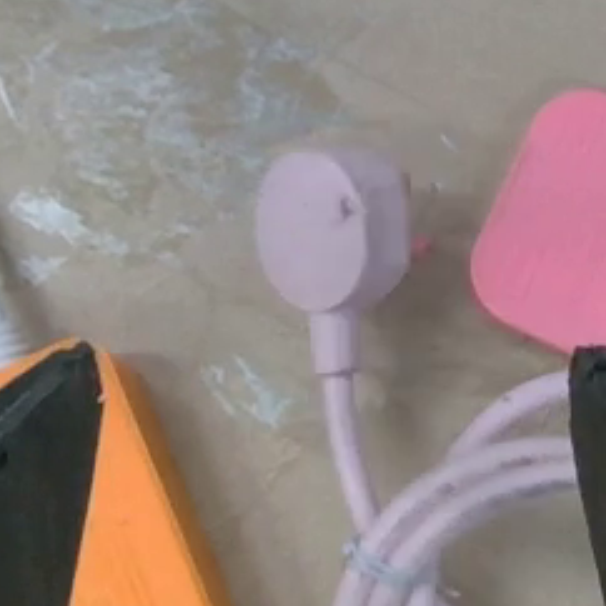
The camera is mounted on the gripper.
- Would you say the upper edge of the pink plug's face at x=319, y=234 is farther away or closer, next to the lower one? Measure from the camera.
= Farther away
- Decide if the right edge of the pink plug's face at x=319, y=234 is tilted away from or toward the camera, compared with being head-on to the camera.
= Toward
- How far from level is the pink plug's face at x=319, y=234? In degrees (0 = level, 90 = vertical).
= 34 degrees
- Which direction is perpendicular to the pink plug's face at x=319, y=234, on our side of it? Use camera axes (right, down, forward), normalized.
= (-0.62, -0.08, -0.78)
